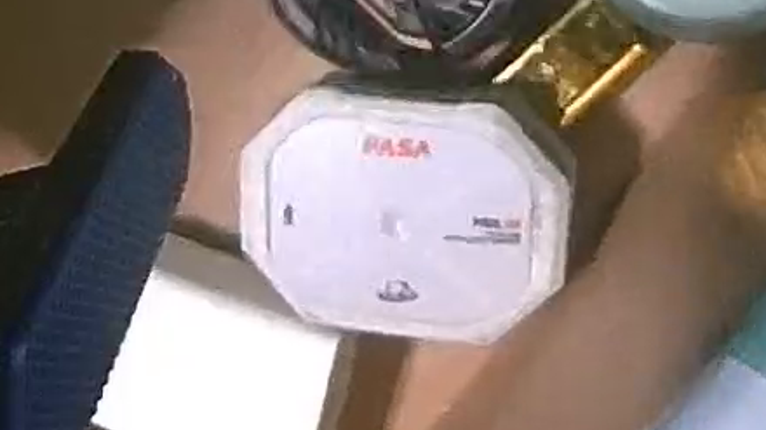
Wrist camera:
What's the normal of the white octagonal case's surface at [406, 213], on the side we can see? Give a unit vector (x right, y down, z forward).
(-0.30, 0.29, -0.91)
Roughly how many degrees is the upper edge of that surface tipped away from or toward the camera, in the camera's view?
18° toward the camera.
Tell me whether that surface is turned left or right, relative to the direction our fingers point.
Left.
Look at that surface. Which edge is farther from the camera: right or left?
The left edge.
